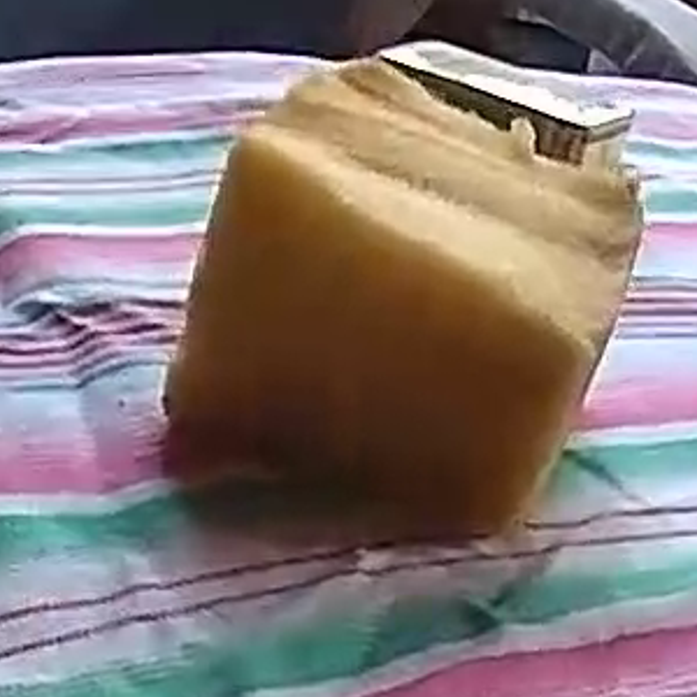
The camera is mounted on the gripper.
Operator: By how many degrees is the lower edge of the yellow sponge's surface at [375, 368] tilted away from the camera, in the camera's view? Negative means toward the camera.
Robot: 17
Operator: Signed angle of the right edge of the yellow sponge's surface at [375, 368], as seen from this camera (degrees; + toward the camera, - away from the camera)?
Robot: 23
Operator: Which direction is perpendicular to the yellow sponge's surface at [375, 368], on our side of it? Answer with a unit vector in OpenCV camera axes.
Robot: [-0.39, 0.26, -0.88]
